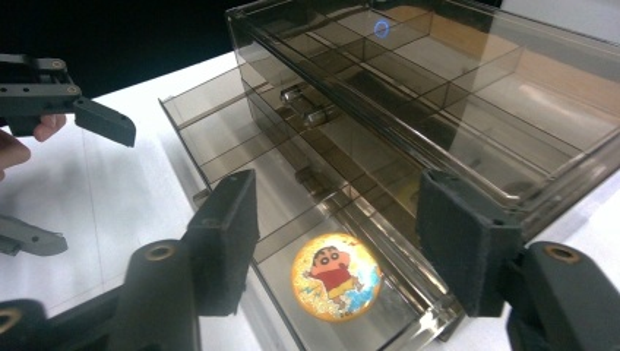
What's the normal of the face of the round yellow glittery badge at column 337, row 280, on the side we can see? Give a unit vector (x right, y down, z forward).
x=-0.13, y=-0.62, z=-0.77
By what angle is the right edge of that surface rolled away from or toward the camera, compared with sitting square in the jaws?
8° toward the camera
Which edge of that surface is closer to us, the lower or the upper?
the lower edge
